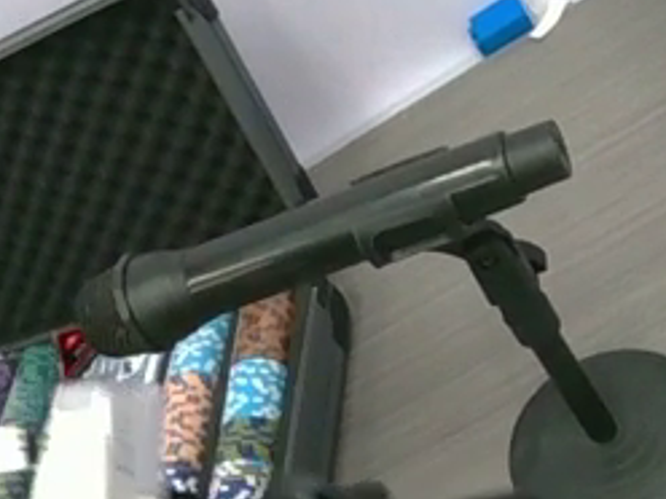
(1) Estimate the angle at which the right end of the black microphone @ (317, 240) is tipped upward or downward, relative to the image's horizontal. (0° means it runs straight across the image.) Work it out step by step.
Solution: Ends: right (567, 150); left (78, 328)
Result: Up by 20°.
